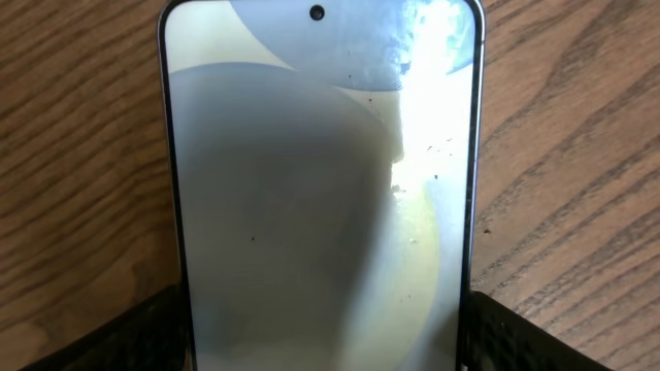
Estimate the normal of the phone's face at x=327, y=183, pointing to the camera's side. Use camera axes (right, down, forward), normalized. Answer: (-0.02, 0.18, -0.98)
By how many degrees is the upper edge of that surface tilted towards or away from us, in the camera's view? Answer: 10 deg towards
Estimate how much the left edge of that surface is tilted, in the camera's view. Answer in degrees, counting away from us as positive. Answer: 1
